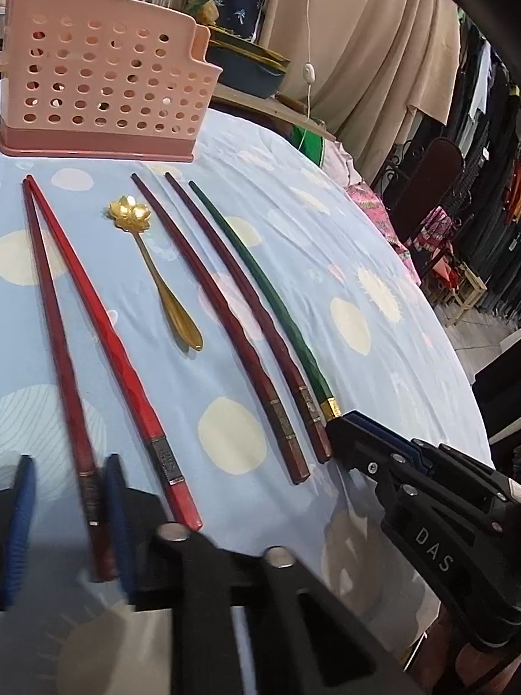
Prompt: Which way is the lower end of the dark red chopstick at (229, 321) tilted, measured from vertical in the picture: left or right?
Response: Right.

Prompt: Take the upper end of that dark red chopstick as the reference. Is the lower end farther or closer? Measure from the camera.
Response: Closer.

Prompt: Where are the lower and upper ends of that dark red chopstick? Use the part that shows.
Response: (302, 481) and (132, 174)

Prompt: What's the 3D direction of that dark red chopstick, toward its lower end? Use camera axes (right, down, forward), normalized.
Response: x=0.46, y=0.81, z=-0.36

